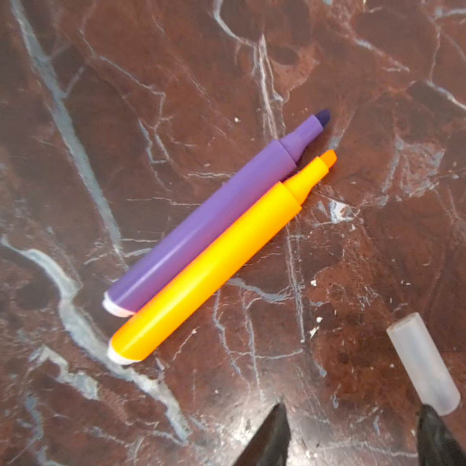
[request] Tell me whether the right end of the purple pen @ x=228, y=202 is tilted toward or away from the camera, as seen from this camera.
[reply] Toward.
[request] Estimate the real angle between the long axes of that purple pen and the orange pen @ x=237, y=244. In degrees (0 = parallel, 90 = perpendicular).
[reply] 1°.
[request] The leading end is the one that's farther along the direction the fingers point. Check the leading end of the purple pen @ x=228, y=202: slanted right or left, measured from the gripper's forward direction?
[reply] Right.
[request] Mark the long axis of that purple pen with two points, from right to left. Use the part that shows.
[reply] x=328, y=111 and x=108, y=311
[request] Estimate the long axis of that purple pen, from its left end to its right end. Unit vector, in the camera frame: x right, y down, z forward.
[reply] [0.72, -0.67, -0.17]
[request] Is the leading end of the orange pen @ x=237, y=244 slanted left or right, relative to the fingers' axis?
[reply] Right.
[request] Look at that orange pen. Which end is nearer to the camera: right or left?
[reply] Right.
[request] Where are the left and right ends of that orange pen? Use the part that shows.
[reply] x=113, y=361 and x=334, y=152
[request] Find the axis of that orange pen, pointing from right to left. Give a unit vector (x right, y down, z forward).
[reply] [-0.71, 0.68, 0.17]
